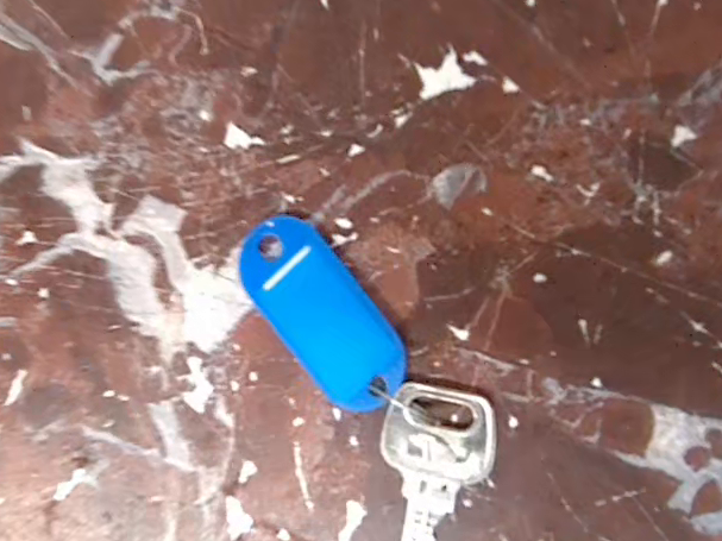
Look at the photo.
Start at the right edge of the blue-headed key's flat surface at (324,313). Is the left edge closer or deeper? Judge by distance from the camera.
deeper

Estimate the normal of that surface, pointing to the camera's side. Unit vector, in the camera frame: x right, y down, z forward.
x=-0.14, y=0.02, z=-0.99

